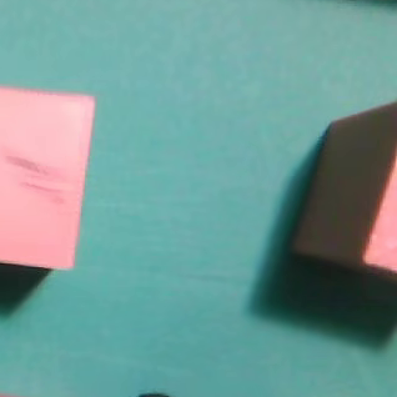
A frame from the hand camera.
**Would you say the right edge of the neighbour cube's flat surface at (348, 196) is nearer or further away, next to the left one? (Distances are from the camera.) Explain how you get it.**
Normal (right, down, forward): x=-0.93, y=-0.25, z=-0.27
Result: Nearer.

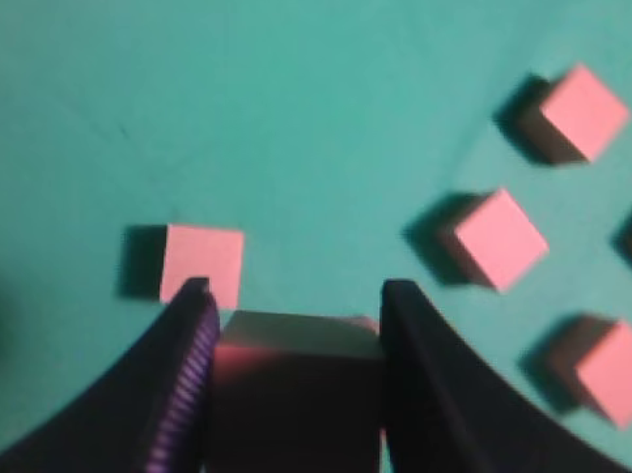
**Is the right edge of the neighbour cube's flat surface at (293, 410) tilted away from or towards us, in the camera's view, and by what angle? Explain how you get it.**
Normal (right, down, forward): x=0.04, y=0.10, z=-0.99
Result: 0°.

